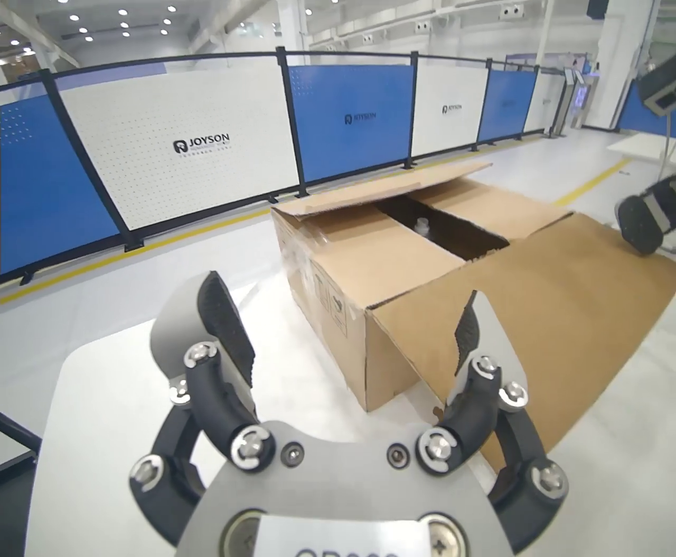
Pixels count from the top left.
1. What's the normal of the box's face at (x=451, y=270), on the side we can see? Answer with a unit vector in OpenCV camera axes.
(-0.03, -0.77, -0.63)
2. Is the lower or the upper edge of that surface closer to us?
Lower.
